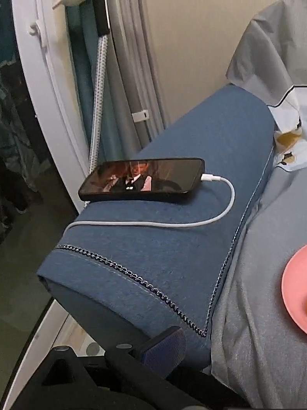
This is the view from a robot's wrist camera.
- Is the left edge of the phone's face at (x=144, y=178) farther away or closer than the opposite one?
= farther away
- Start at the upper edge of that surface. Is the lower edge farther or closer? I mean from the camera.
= closer
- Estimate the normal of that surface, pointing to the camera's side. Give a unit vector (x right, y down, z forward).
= [-0.23, -0.76, -0.61]
